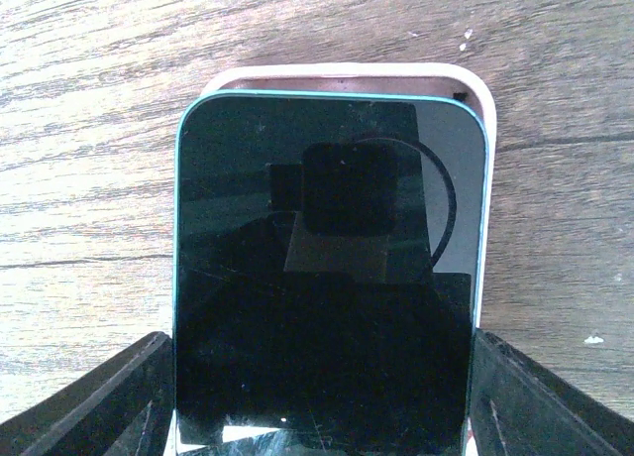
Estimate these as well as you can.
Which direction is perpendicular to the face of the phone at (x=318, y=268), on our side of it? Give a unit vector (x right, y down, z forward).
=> [-0.08, 0.07, -0.99]
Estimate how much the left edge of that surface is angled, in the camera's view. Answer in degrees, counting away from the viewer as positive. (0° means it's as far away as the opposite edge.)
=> 4
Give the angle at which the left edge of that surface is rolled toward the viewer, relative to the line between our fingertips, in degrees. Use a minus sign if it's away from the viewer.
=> -4
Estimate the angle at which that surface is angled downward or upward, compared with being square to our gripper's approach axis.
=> 23 deg up
